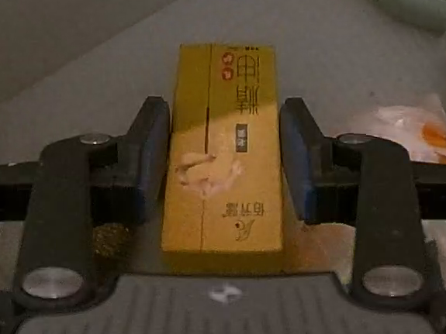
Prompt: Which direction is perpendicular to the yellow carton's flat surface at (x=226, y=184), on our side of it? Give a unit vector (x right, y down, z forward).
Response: x=-0.10, y=-0.47, z=-0.88

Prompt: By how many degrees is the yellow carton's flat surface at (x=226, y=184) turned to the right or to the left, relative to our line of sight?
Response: to the left by 6°

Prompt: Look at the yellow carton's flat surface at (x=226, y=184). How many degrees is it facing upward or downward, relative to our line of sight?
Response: upward by 26°

